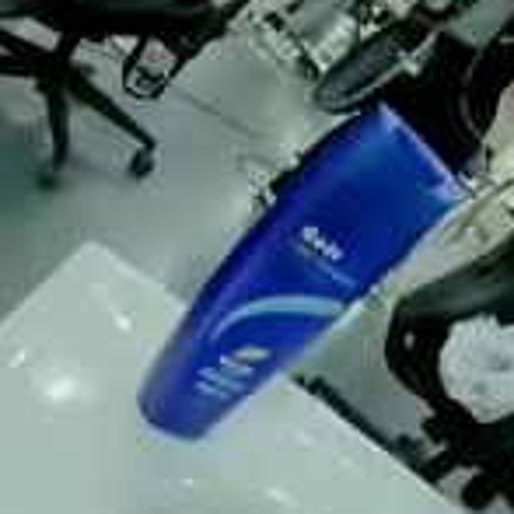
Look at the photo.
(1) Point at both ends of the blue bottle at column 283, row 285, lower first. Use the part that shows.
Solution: column 155, row 431 and column 426, row 143
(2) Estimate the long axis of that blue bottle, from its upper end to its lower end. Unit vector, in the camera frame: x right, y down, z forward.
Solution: (-0.62, 0.70, 0.36)
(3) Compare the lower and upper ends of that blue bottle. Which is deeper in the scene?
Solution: Lower
